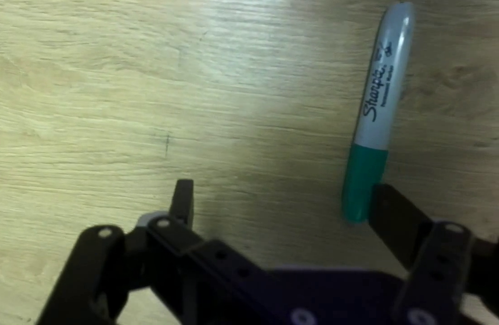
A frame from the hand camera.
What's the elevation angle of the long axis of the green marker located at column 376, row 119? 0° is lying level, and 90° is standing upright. 2 degrees
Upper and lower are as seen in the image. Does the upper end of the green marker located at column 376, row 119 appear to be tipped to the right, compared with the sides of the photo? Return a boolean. true
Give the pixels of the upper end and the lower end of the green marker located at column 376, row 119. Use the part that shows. column 402, row 2 and column 353, row 221
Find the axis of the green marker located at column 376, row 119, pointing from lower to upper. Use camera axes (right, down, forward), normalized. x=0.13, y=-0.97, z=-0.21
